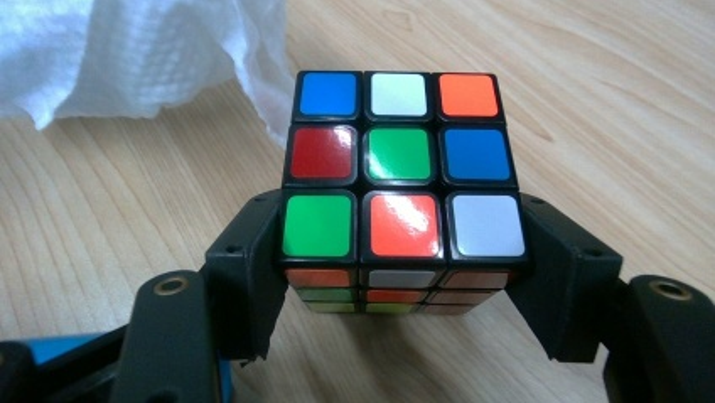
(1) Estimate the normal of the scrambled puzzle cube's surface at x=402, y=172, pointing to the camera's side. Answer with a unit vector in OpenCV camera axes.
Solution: [-0.01, -0.45, -0.89]
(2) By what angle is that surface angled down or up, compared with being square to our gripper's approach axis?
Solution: Up by 45 degrees
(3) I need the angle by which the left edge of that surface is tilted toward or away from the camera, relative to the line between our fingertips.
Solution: Away from the camera by 1 degree
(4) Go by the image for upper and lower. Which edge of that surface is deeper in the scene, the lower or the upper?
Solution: The upper edge
